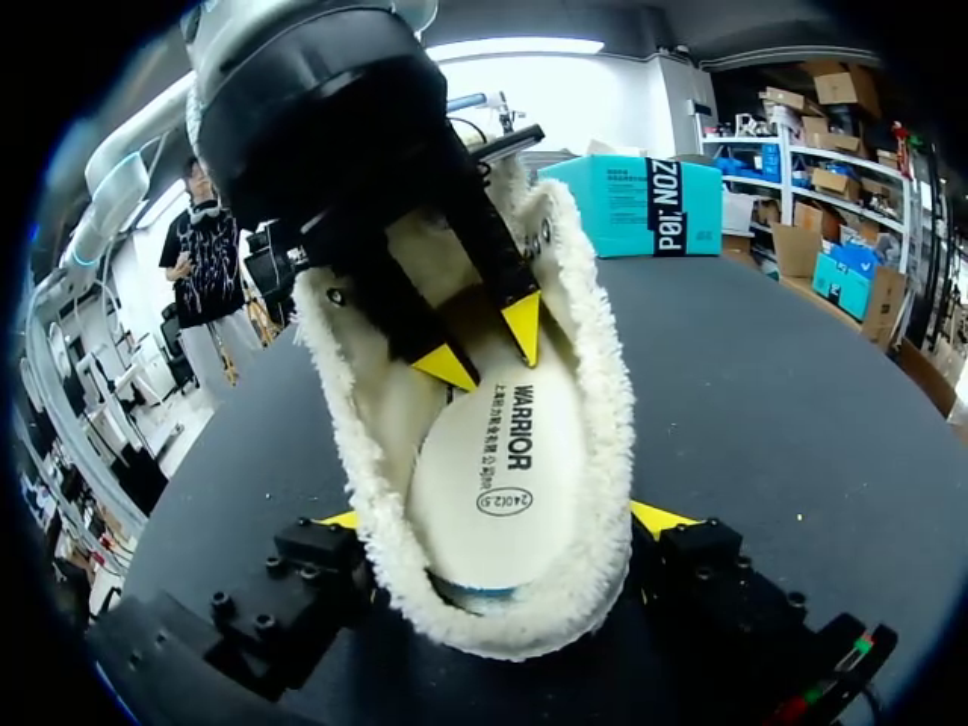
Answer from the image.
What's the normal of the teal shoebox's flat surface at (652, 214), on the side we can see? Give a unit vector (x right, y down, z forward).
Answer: (0.04, 0.52, -0.85)
